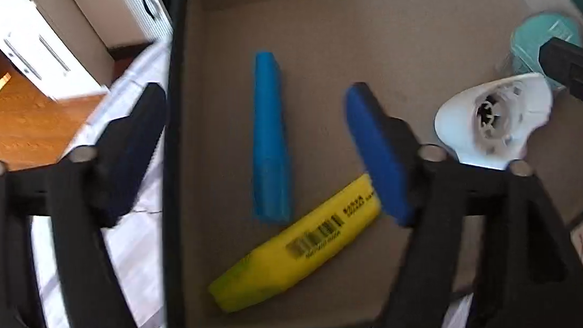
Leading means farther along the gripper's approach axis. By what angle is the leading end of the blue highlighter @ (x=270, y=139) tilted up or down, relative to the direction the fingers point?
26 degrees up
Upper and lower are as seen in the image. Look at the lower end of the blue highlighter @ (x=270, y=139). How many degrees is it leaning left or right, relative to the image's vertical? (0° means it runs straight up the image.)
3 degrees right
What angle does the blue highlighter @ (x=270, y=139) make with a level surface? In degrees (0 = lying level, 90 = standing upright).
2 degrees
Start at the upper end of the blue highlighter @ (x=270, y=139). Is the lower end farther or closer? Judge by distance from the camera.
closer
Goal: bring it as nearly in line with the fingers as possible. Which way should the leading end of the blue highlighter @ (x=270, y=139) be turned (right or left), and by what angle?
turn it 1 degree right
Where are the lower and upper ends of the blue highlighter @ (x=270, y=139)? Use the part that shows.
(x=274, y=226) and (x=265, y=51)
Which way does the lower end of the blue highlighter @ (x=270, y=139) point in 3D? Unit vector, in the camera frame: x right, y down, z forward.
[0.08, 0.93, -0.35]
